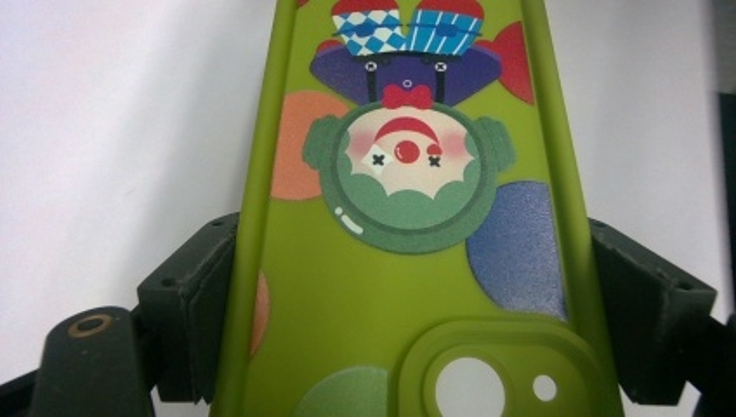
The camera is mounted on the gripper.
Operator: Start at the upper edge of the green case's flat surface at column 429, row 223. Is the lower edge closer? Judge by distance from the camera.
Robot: yes
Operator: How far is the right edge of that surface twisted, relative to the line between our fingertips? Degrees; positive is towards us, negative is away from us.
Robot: 1
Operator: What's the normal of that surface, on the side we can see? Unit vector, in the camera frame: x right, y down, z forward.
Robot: [-0.01, -0.33, -0.94]
